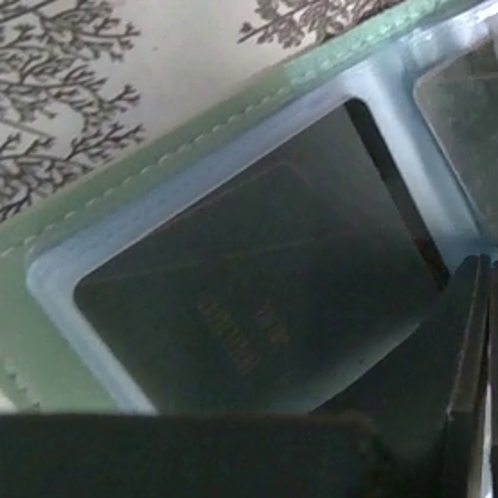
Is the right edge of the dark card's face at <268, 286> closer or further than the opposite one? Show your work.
Normal (right, down, forward): (0.24, 0.21, -0.95)
Result: further
